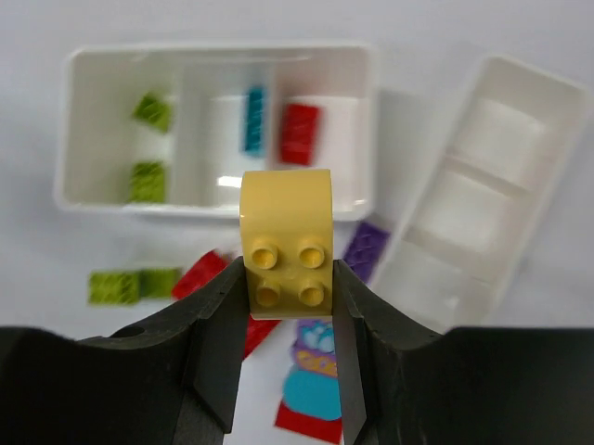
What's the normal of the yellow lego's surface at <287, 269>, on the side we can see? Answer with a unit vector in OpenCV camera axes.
x=-0.04, y=0.36, z=-0.93
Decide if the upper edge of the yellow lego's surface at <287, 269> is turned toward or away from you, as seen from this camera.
Toward
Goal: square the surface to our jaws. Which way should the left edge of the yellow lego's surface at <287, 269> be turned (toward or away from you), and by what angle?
Turn it 1 degree toward me
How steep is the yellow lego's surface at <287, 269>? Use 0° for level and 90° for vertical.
24 degrees
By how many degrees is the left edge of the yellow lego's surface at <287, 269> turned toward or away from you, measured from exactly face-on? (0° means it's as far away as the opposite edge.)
4 degrees away
